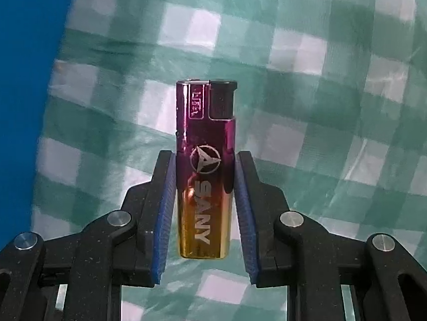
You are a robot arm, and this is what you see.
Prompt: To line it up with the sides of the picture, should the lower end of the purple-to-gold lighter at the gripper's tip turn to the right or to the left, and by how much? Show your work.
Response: Ends: lower 201,258; upper 207,80
Result: Turn it right by 2°

